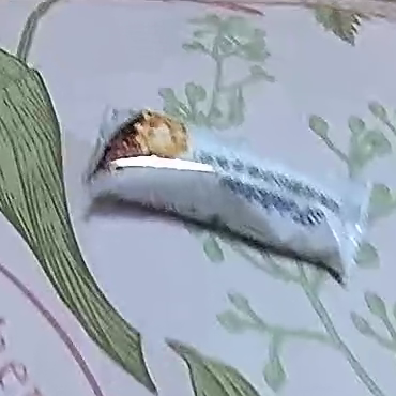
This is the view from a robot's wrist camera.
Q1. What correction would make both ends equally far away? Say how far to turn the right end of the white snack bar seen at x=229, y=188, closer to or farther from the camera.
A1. Turn it closer to the camera by 8°

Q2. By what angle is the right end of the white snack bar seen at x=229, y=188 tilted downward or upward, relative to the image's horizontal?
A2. Down by 21°

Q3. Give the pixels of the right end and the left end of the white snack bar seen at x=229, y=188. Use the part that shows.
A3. x=360, y=242 and x=97, y=139

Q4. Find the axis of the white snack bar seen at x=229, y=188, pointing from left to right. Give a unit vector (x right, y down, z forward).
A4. [0.93, 0.36, 0.10]

